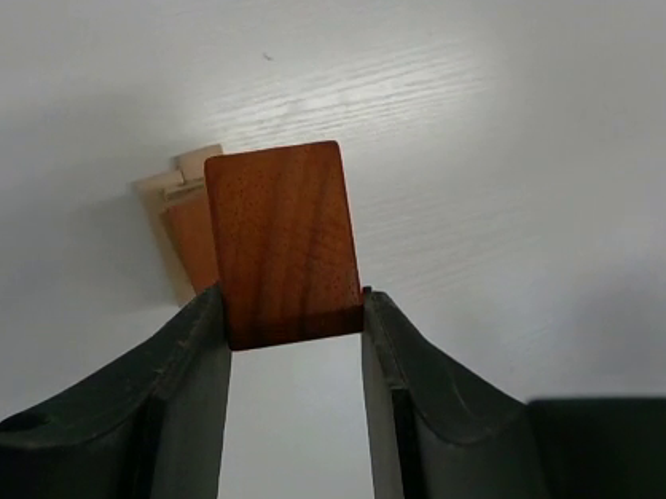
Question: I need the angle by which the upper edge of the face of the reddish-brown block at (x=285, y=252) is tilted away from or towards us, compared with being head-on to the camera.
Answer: Away from us by 2°.

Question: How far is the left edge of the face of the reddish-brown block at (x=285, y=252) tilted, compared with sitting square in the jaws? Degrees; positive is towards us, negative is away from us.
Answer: 8

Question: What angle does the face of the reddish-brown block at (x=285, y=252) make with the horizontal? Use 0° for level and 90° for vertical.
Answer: 13°.

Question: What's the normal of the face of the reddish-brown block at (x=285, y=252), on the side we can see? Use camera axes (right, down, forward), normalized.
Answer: [0.15, -0.03, -0.99]

